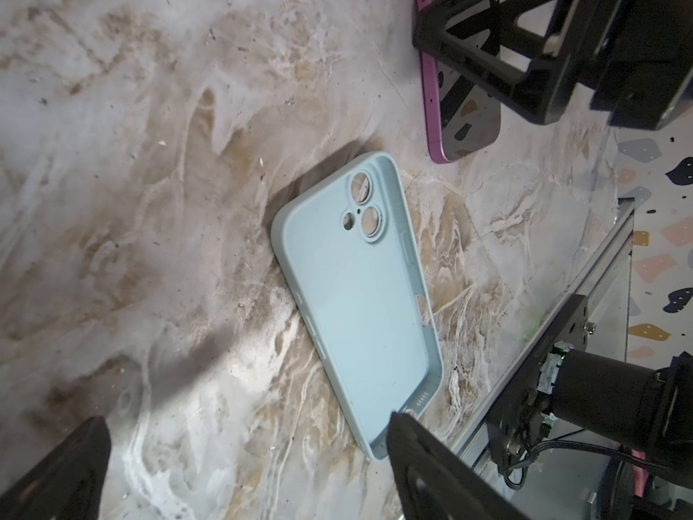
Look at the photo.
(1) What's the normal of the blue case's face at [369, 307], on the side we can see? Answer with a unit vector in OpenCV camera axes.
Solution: (0.74, 0.12, -0.67)
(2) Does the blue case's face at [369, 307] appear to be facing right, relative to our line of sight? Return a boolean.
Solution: true
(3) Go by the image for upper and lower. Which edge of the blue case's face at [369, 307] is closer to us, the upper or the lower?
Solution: the upper edge
